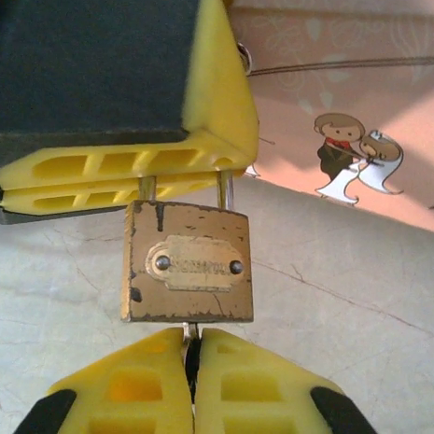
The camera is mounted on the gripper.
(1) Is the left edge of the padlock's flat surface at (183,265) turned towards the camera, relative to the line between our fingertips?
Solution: Yep
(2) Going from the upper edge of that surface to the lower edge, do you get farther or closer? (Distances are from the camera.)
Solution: Closer
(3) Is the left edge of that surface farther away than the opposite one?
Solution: Nope
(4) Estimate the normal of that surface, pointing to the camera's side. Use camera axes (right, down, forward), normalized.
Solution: [0.40, -0.27, -0.87]
